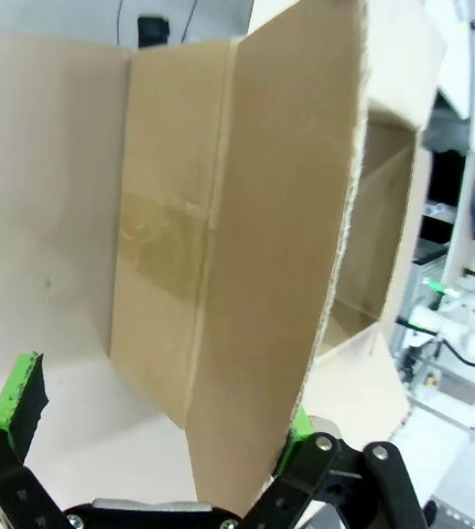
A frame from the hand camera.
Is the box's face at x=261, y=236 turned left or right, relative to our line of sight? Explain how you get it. Normal (right, down, forward): [-0.91, -0.03, -0.42]
Result: Left
